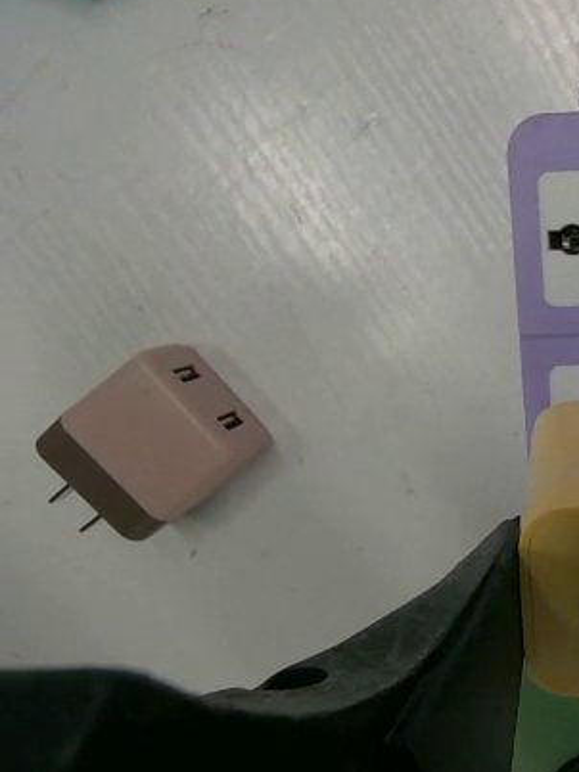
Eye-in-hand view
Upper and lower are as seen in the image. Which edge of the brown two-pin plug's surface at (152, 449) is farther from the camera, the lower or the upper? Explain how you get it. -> Normal (right, down, forward): (-0.36, 0.17, -0.92)
Result: lower
